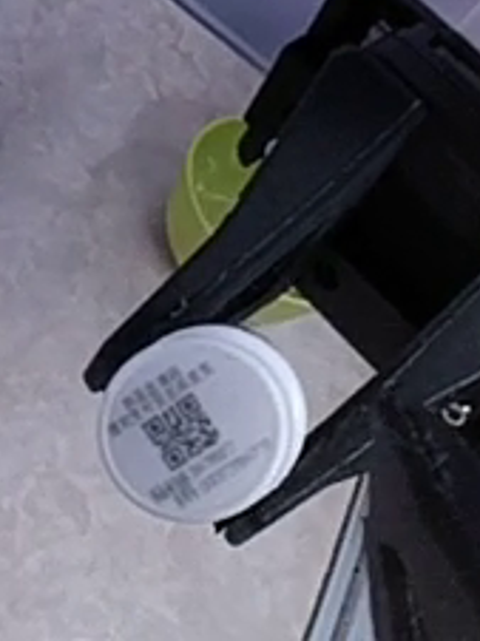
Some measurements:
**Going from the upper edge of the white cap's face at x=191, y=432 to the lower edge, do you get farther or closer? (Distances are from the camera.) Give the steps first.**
Normal (right, down, forward): [-0.20, 0.22, -0.95]
Result: farther

